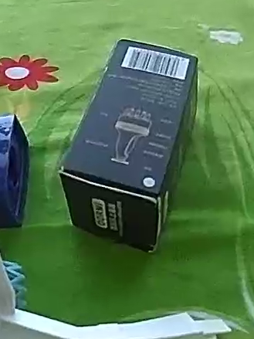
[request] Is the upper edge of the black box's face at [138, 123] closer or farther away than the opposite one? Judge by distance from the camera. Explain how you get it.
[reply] Normal (right, down, forward): [-0.03, -0.61, -0.79]
Result: farther away
